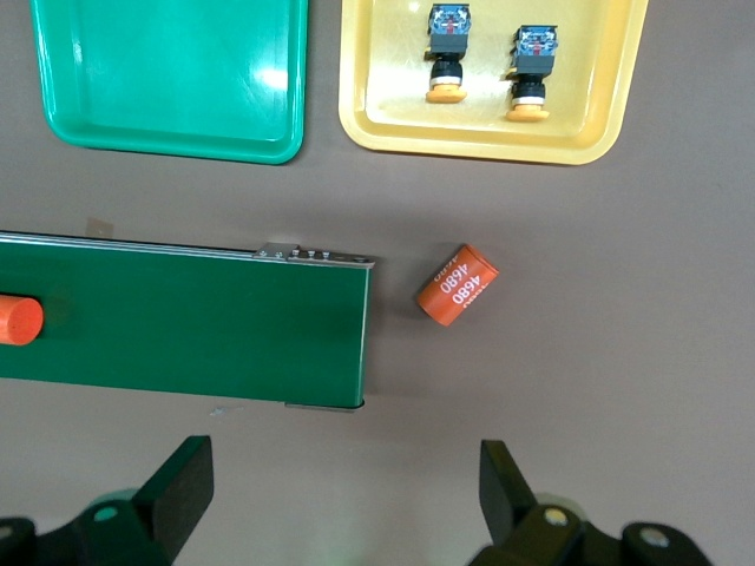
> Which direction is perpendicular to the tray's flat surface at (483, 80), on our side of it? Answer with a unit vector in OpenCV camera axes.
(-0.04, 0.28, -0.96)
